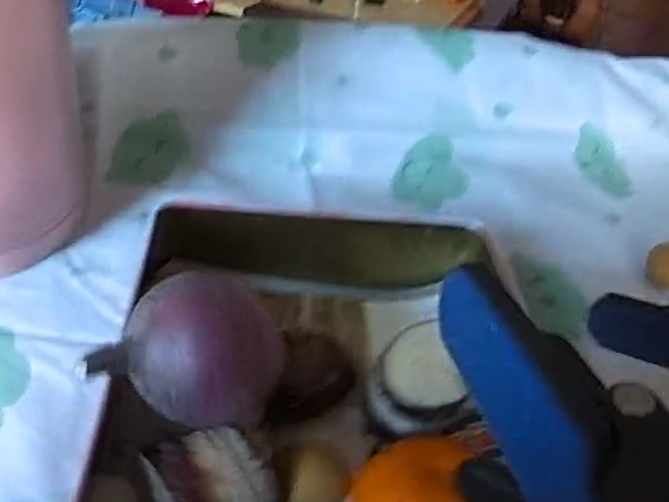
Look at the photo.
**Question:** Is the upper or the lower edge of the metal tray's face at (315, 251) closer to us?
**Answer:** Upper

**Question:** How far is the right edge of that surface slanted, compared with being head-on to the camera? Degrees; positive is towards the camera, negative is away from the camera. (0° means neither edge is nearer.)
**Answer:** -3

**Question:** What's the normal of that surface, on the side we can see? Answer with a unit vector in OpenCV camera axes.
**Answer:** x=0.06, y=0.65, z=-0.76

